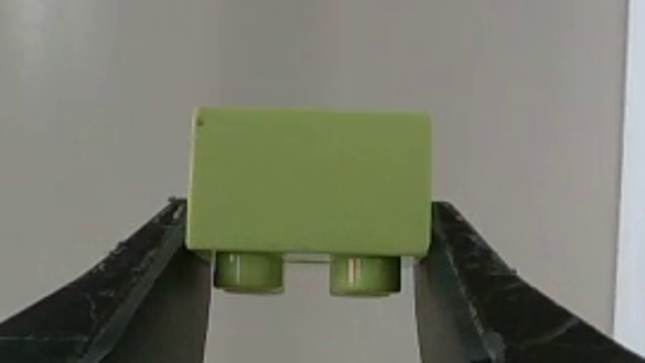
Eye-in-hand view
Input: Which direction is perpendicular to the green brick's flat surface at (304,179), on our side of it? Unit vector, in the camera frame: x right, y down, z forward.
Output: [0.03, -0.22, -0.97]
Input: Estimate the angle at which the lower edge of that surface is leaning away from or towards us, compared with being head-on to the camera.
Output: towards by 13°
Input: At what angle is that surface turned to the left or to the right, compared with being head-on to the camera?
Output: right by 1°
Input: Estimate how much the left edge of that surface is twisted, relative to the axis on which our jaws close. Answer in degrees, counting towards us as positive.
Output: 4
